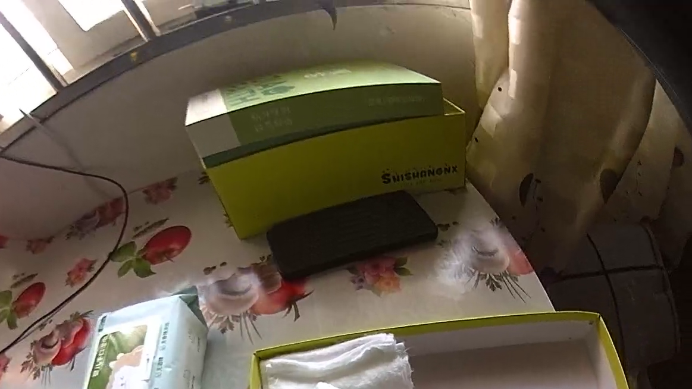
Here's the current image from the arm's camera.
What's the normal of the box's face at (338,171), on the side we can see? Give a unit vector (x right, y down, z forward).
[0.31, 0.52, -0.79]
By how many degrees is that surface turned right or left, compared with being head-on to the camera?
20 degrees right
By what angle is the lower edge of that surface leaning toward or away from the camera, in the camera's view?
29 degrees away from the camera
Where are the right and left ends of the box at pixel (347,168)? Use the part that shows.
(475,149) and (221,205)
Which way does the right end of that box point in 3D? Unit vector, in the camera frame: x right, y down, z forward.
[0.94, -0.27, 0.19]
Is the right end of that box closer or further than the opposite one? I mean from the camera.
further
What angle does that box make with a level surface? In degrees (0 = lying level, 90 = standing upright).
0 degrees
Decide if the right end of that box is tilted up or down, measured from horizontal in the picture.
up
